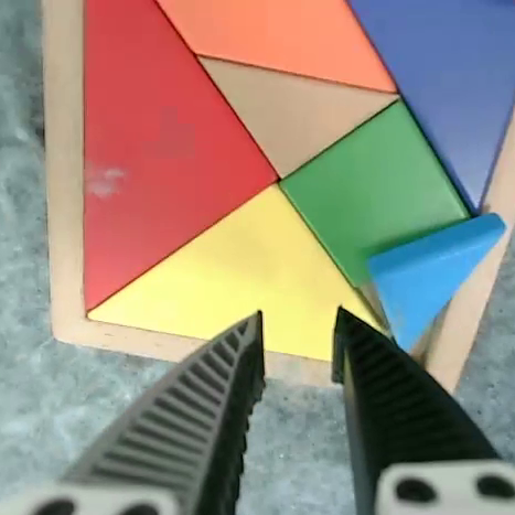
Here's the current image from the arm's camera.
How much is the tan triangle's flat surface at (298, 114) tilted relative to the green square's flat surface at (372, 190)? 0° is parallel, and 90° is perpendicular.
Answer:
3°
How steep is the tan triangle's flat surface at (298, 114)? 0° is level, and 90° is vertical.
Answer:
4°
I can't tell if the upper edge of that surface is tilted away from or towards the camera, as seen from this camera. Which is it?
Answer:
towards the camera
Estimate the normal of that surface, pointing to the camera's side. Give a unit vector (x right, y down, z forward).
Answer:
[-0.12, 0.42, -0.90]
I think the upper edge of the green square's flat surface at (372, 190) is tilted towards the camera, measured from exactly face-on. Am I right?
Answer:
yes
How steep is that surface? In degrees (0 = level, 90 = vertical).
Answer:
2°
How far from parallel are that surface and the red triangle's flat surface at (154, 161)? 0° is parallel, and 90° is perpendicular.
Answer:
2°
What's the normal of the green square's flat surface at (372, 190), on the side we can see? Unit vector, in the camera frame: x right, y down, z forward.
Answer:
[-0.11, 0.46, -0.88]
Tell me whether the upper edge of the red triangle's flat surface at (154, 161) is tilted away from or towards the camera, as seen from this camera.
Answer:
towards the camera
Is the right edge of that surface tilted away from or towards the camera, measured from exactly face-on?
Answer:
towards the camera
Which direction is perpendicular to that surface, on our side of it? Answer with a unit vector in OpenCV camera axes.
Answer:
[-0.14, 0.47, -0.87]
